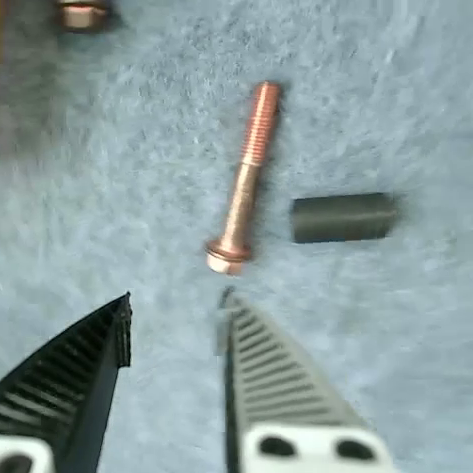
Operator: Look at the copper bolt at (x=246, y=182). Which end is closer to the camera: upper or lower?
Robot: Upper
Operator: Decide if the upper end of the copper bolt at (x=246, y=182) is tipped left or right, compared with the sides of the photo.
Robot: Right
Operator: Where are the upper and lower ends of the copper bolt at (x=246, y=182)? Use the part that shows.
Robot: (x=271, y=82) and (x=224, y=274)
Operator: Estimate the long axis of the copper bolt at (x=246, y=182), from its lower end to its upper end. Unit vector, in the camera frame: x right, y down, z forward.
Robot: (0.22, -0.91, -0.35)
